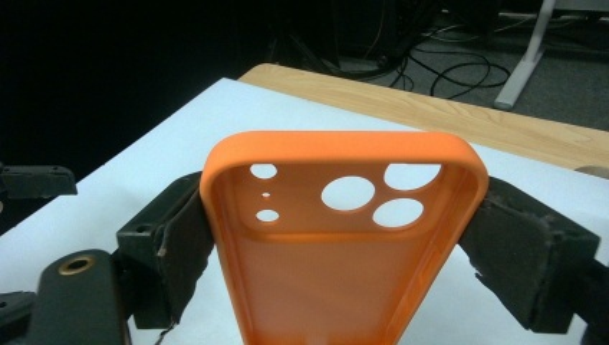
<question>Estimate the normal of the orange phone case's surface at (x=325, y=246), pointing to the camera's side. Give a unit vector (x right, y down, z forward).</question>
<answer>(0.00, 0.59, -0.81)</answer>
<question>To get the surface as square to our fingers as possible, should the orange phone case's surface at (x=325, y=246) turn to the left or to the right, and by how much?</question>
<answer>0°.</answer>
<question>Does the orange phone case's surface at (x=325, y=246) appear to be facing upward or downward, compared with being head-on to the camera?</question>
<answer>Down.</answer>
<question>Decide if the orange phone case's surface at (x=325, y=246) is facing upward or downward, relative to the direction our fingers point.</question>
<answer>Down.</answer>
